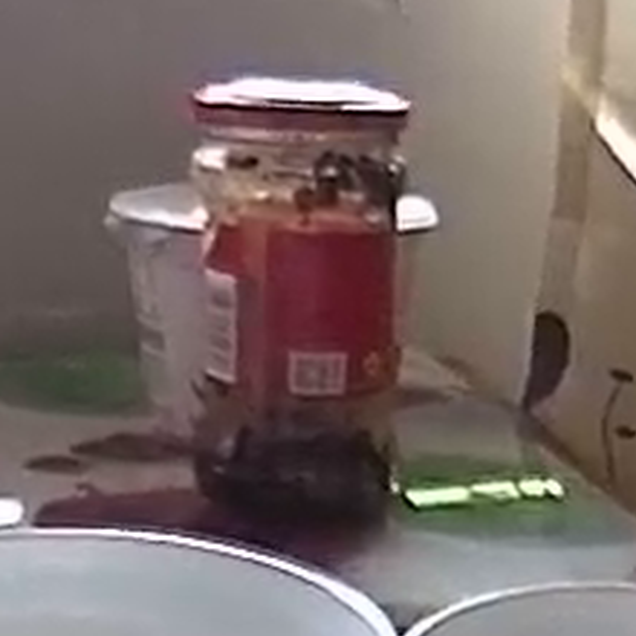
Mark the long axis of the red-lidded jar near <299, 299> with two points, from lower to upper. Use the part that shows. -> <290, 523> and <303, 76>
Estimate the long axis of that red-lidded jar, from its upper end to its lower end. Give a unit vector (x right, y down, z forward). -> x=-0.05, y=0.98, z=0.19
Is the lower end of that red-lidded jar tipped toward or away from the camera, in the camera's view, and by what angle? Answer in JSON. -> {"direction": "away", "degrees": 11}
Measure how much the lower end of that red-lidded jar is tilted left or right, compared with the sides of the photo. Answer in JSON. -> {"direction": "left", "degrees": 2}
